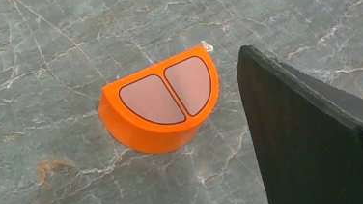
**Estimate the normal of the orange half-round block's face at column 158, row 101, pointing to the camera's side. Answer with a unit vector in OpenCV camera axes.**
[0.24, -0.43, -0.87]

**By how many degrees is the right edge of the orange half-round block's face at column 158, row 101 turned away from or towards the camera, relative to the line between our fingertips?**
7° away from the camera.

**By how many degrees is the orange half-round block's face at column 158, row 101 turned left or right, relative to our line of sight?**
13° right.

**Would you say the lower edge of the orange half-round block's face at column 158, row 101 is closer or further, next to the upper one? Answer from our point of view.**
Closer.

